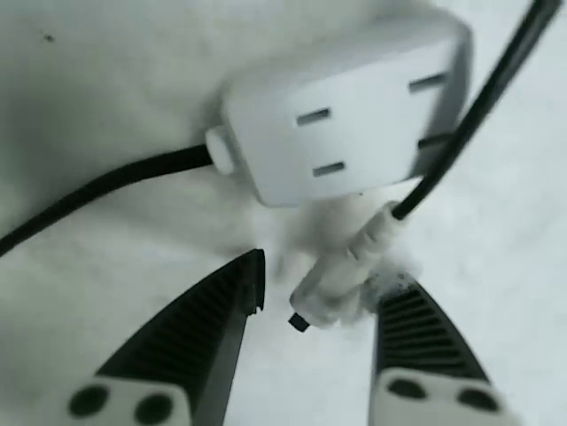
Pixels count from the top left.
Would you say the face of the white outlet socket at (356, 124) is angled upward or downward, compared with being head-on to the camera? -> Down
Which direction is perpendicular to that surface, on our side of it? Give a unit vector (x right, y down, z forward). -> (-0.06, 0.58, -0.81)
